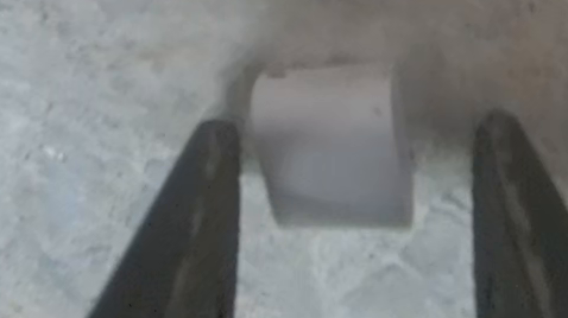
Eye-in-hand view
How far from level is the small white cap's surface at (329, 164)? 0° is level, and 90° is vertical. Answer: 4°
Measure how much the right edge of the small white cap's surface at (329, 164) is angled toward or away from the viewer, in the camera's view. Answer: Toward the viewer by 12°
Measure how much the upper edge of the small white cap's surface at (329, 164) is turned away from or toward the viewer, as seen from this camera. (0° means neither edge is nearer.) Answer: Toward the viewer by 46°
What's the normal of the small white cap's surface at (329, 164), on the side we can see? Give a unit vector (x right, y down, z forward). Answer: [-0.19, 0.70, -0.69]
